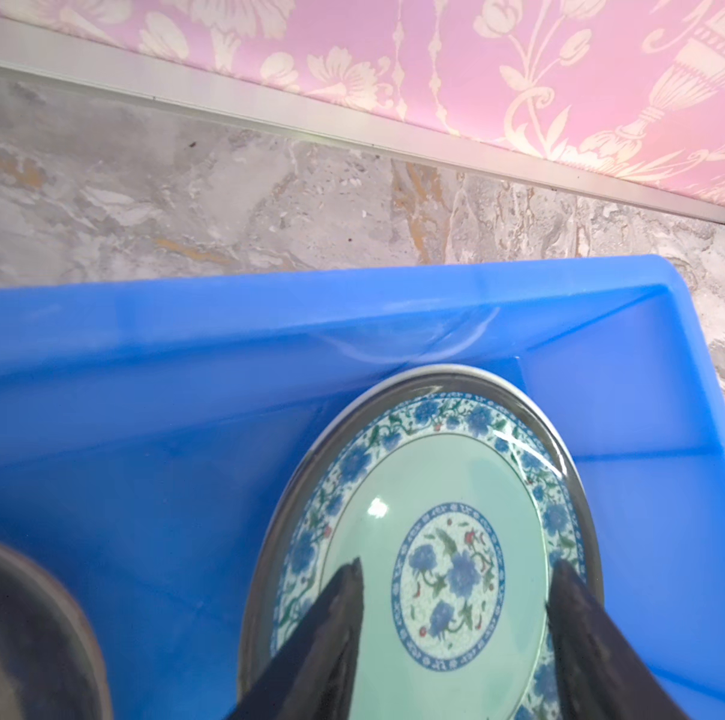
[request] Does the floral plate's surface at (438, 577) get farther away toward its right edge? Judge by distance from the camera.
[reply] Yes
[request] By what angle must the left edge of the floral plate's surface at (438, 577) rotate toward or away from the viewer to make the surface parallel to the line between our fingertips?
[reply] Turn it away from the viewer by 37°
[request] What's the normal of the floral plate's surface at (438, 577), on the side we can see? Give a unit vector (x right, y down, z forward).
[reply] (0.43, -0.24, -0.87)
